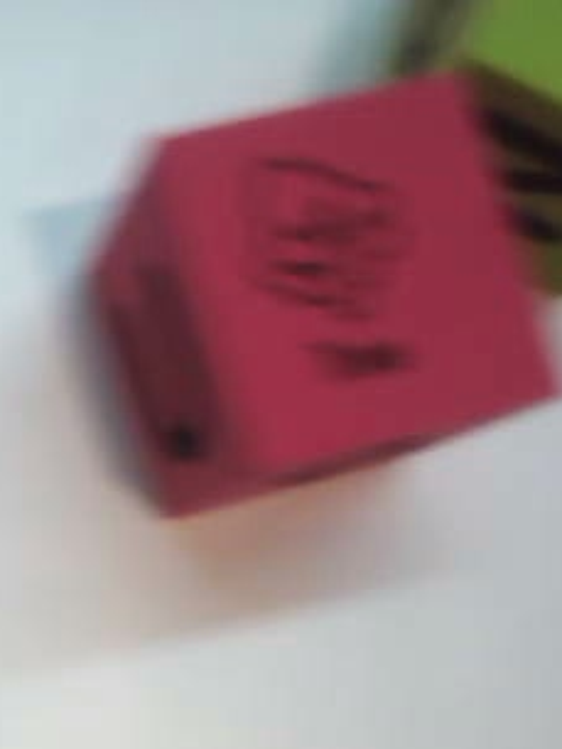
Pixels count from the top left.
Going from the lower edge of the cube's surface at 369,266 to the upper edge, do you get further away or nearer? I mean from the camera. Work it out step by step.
Normal (right, down, forward): x=0.37, y=-0.23, z=-0.90
Result: further away

